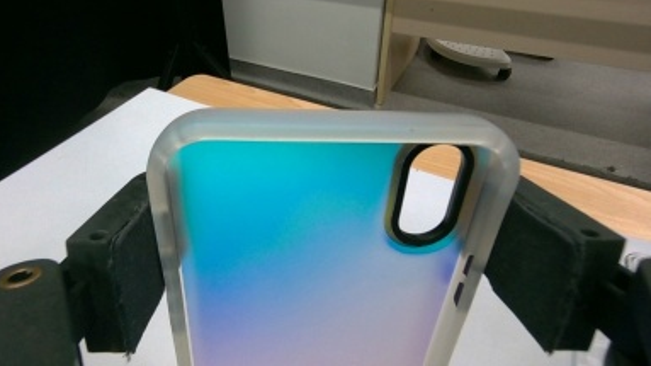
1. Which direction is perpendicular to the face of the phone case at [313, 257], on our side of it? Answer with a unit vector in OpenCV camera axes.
(0.15, 0.48, -0.86)
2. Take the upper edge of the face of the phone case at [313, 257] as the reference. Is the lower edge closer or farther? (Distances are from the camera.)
farther
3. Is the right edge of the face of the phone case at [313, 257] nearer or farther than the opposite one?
farther
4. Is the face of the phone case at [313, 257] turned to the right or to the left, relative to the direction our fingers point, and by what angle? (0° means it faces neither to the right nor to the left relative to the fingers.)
right by 4°
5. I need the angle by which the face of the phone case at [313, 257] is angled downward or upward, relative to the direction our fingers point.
down by 7°
